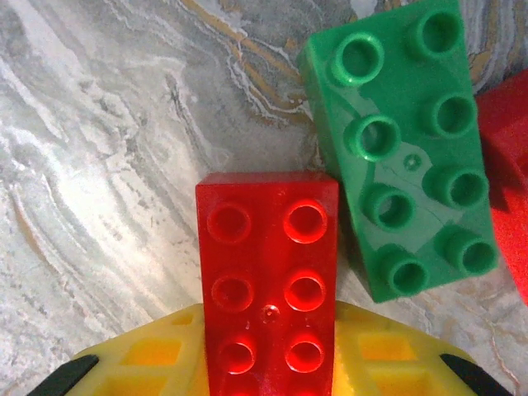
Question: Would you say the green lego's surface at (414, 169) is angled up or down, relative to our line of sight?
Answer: Down

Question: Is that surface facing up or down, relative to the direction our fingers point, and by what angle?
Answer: Up by 13 degrees

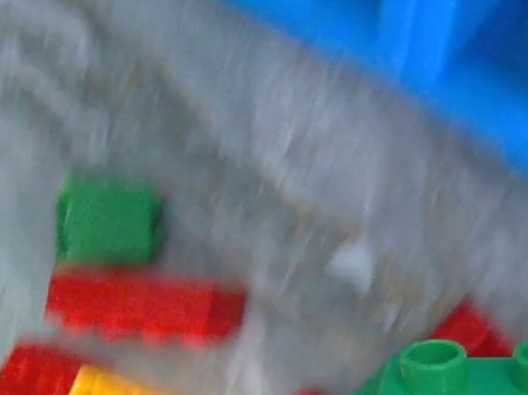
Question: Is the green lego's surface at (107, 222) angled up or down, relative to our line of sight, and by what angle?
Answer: Up by 10 degrees

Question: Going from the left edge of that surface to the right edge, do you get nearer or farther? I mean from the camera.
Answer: Farther

